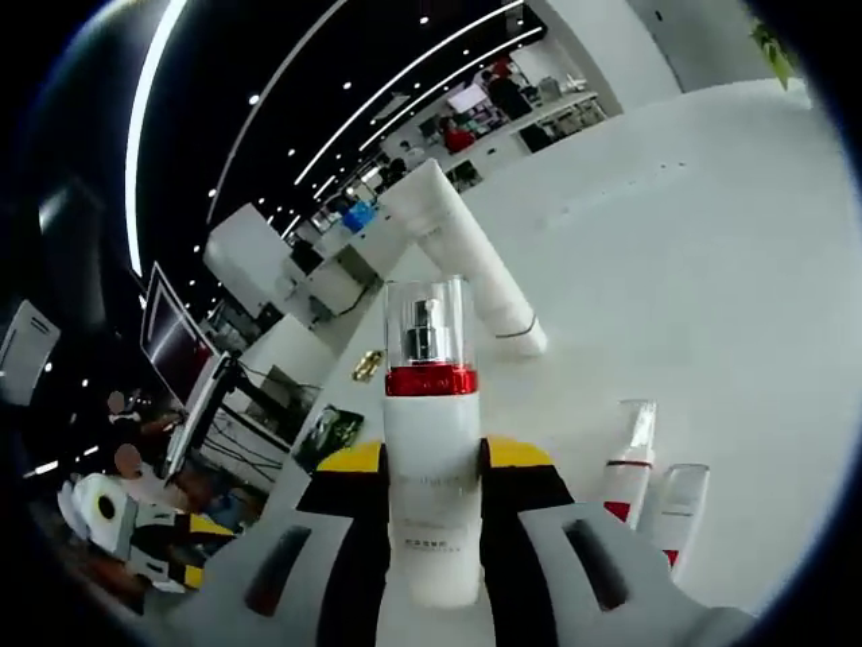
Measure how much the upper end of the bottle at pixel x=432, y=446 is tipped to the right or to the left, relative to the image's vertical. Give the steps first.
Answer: Ends: upper x=428, y=277; lower x=437, y=608
Result: left by 1°
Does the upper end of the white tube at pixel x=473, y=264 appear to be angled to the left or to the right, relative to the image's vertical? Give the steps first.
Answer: Ends: upper x=404, y=177; lower x=537, y=356
Result: left
